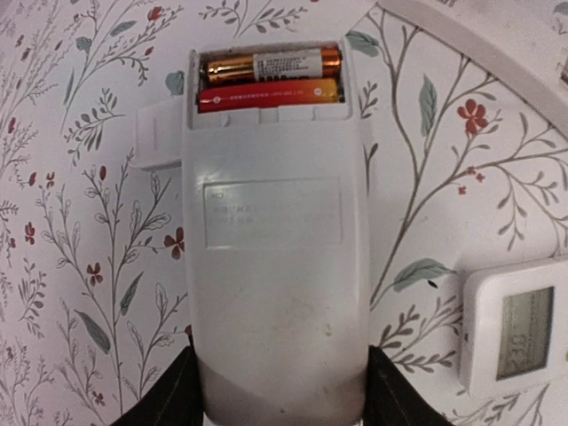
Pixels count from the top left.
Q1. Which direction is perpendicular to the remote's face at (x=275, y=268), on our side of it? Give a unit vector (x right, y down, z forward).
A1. x=-0.07, y=-0.02, z=-1.00

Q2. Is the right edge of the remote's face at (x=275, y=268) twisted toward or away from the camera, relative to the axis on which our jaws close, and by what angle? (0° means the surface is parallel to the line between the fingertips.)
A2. toward by 4 degrees

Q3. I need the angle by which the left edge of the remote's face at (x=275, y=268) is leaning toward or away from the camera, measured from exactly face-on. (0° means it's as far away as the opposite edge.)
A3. away by 6 degrees

